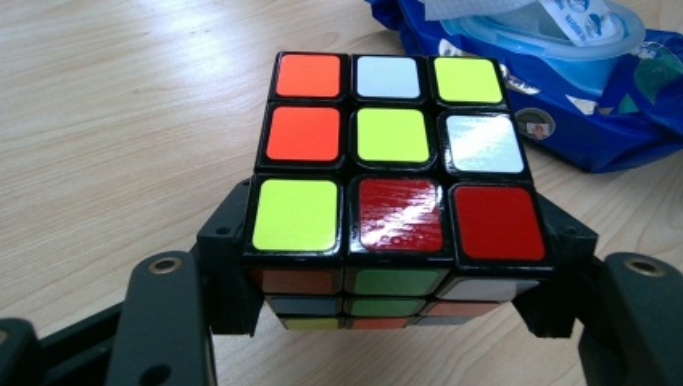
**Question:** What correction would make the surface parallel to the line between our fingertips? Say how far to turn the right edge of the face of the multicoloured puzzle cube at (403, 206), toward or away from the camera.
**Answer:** turn it toward the camera by 1°

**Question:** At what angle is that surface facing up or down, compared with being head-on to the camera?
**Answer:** up by 24°

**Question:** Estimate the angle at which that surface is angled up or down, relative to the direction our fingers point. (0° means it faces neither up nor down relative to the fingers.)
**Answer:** up by 43°

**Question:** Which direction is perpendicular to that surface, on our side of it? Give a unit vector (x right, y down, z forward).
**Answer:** (0.02, -0.44, -0.90)

